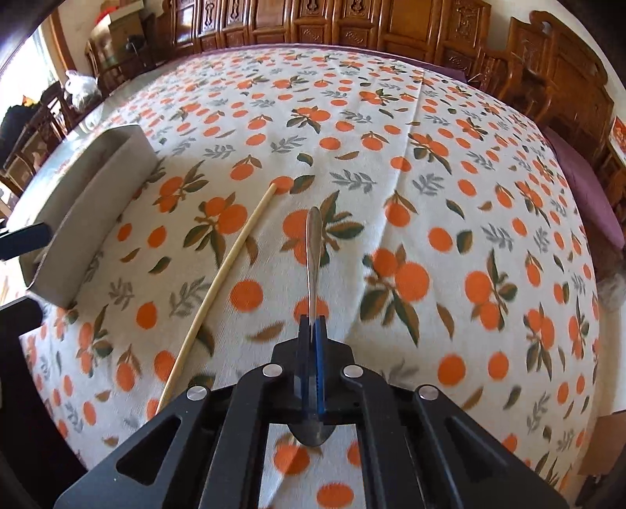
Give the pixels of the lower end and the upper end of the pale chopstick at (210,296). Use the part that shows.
(159,413) and (275,184)

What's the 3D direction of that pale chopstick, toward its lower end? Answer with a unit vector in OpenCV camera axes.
(-0.36, 0.83, -0.43)

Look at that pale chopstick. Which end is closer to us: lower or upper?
the lower end

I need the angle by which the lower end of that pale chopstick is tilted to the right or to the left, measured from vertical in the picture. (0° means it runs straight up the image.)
to the left by 27 degrees

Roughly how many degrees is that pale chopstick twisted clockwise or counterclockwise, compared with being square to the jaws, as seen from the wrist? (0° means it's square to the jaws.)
clockwise by 27 degrees

